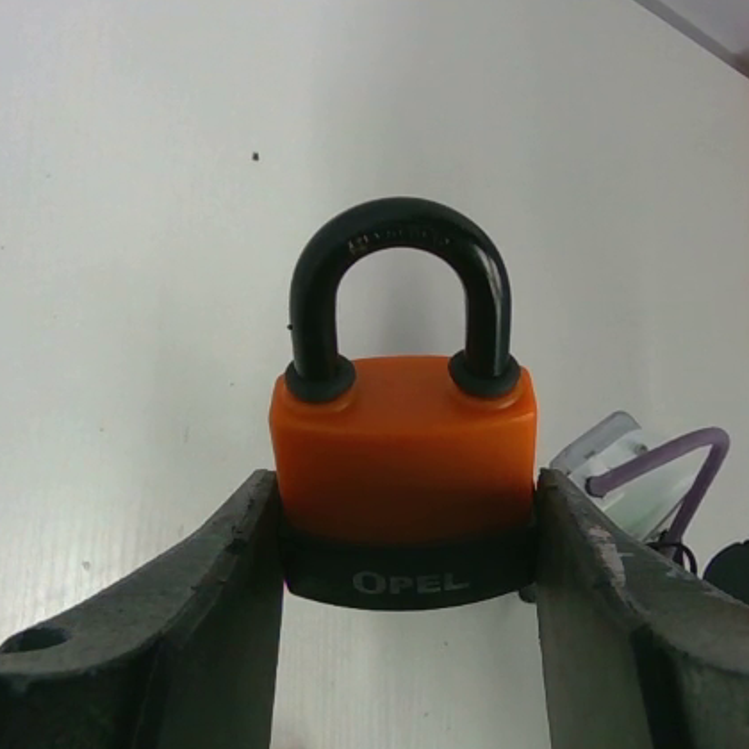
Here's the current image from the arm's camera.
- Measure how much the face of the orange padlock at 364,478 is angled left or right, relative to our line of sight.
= 5° left.
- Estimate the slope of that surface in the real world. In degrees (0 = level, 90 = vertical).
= 50°.
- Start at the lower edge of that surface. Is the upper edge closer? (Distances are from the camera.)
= Yes.
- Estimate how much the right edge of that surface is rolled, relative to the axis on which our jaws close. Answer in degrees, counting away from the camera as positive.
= 0
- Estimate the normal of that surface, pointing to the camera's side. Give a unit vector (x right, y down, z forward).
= x=-0.06, y=0.44, z=-0.90
